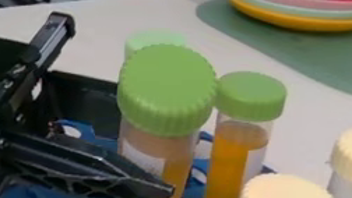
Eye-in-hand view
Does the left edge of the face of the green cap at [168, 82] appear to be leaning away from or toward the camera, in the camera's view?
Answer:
toward
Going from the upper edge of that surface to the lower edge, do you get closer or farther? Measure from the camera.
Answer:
closer
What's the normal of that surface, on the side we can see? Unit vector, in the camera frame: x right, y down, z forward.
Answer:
(0.22, -0.73, -0.65)
